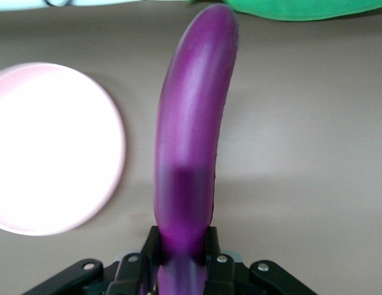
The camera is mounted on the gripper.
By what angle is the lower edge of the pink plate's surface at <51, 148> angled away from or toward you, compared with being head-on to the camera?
5° toward me

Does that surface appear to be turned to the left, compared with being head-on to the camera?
yep

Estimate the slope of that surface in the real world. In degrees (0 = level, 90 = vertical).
1°

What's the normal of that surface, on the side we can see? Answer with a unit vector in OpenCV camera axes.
x=-0.10, y=-0.08, z=-0.99

